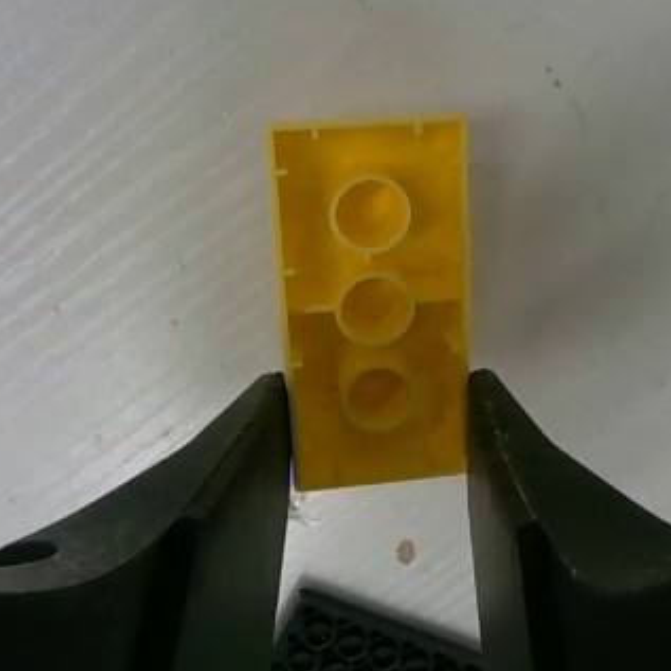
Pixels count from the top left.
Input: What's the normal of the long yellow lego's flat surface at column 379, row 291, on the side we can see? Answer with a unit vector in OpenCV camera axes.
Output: [0.06, 0.27, -0.96]
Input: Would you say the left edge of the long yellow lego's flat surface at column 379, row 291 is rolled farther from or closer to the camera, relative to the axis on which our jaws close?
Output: closer
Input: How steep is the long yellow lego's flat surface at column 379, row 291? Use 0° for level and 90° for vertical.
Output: 5 degrees
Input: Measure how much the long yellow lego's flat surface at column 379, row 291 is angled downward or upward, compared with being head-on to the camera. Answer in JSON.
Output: {"direction": "down", "degrees": 13}
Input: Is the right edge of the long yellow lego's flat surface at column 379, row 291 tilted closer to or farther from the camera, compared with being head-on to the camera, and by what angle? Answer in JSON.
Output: {"direction": "farther", "degrees": 6}
